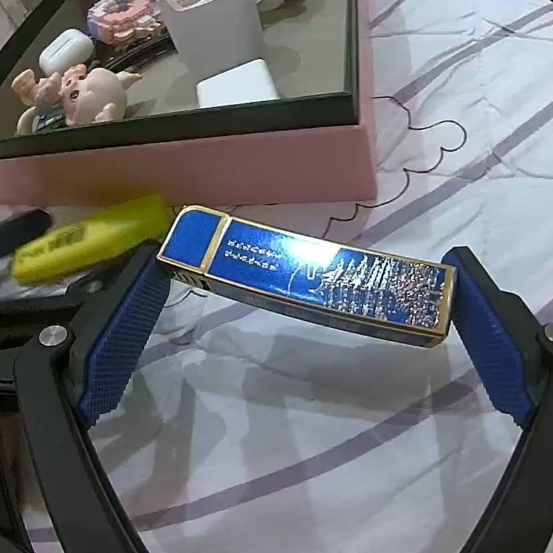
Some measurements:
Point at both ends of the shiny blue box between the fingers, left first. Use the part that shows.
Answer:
(164, 235) and (451, 313)
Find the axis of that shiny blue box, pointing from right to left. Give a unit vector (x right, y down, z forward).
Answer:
x=-0.94, y=-0.27, z=0.19
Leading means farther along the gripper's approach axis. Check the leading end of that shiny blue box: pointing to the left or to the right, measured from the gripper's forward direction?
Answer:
to the left
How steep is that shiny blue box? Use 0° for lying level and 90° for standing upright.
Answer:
11 degrees
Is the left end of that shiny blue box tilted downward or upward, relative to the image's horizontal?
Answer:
upward
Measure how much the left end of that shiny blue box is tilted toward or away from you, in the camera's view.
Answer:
8 degrees away from me
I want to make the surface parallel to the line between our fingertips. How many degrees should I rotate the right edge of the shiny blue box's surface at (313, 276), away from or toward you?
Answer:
turn it 3 degrees away from me
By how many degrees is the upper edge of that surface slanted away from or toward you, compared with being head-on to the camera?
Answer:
18 degrees away from me
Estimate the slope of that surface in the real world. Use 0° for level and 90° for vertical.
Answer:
11 degrees
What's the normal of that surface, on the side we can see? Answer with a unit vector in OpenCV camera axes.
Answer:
x=-0.10, y=-0.30, z=-0.95
